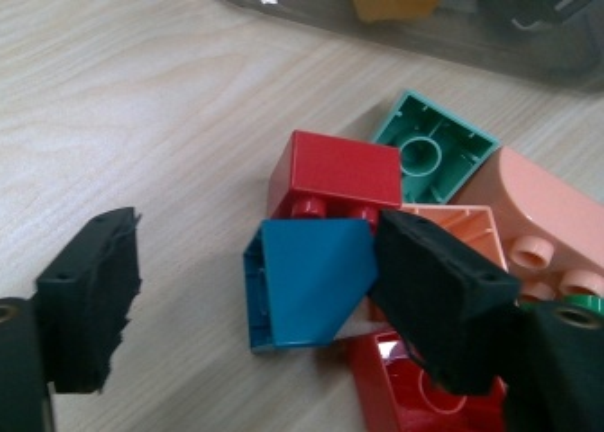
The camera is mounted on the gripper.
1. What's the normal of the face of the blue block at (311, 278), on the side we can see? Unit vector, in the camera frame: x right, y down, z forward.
[0.26, -0.34, -0.90]
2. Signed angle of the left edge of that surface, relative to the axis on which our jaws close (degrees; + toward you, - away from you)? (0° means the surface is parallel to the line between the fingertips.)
4
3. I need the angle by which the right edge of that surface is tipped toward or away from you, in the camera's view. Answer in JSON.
{"direction": "away", "degrees": 17}
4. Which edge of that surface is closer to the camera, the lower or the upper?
The lower edge
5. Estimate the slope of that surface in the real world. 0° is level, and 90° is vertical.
1 deg
